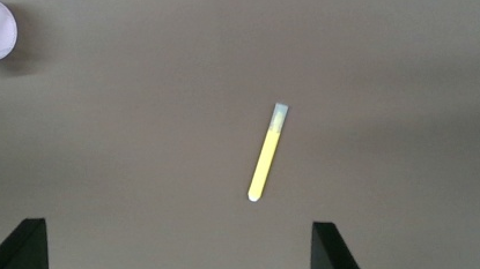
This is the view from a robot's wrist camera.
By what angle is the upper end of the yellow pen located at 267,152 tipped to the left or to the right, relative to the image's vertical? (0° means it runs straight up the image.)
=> 18° right.
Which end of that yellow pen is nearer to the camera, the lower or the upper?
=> Upper.
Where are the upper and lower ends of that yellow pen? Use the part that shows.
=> 282,104 and 252,201
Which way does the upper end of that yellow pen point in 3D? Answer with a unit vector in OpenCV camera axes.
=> (0.27, -0.91, -0.32)
